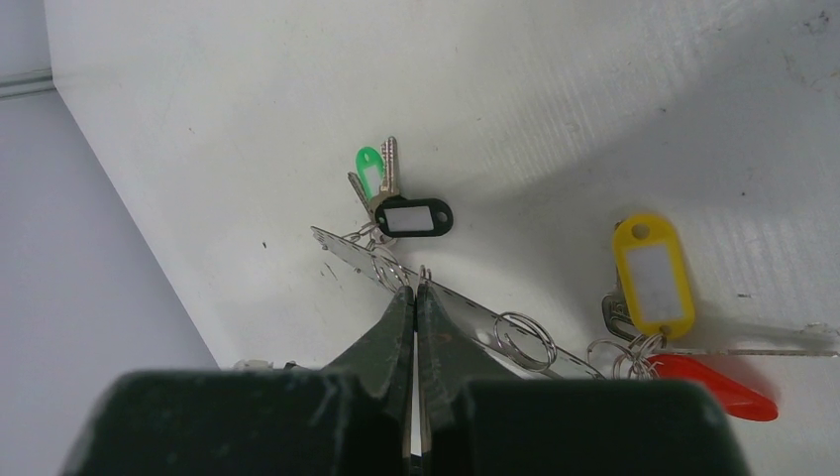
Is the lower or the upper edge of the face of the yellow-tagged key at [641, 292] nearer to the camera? upper
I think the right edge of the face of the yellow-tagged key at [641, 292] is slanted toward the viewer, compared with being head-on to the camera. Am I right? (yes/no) yes
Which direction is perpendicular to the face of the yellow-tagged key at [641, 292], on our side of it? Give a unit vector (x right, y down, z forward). (-0.59, 0.30, -0.75)
